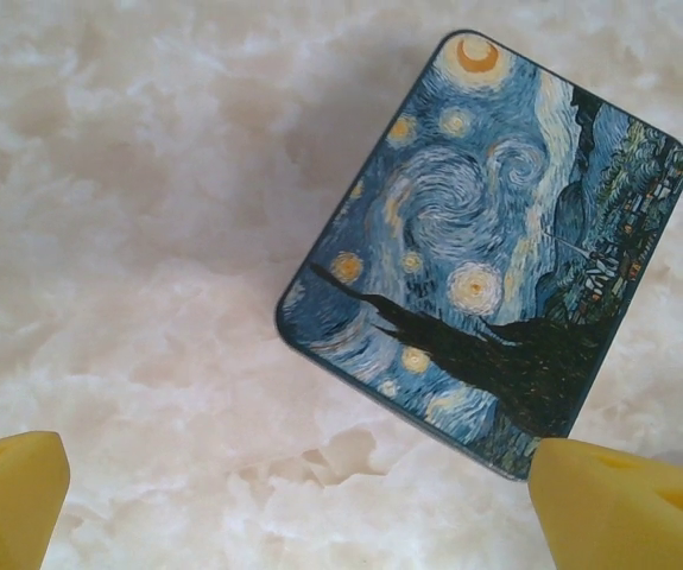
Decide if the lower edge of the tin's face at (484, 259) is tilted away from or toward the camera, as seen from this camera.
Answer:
Toward the camera
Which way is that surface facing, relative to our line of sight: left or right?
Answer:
Right
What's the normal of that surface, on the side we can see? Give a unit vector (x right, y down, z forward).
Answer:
(0.11, -0.19, -0.97)
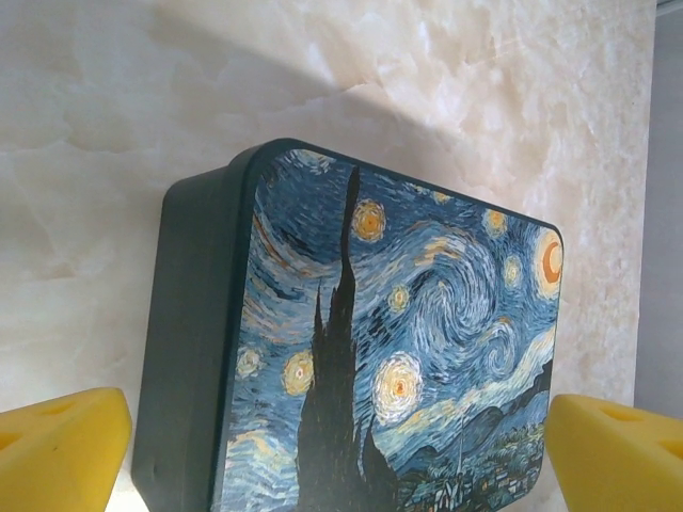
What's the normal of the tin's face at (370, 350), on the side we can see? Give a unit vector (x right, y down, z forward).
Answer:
(0.63, 0.05, -0.77)
